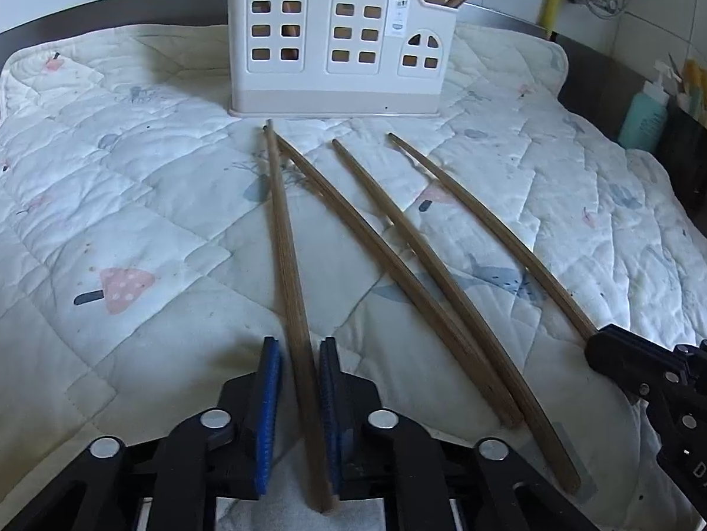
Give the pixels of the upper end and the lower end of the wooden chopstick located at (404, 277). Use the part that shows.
(278, 137) and (519, 424)
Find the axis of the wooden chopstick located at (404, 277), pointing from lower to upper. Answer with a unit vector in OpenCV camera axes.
x=-0.52, y=-0.67, z=0.53
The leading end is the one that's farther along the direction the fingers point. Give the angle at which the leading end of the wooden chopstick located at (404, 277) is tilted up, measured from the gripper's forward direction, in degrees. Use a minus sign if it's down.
31
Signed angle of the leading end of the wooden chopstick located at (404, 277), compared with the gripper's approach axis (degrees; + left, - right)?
30
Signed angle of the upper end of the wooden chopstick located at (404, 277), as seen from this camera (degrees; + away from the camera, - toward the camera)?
34
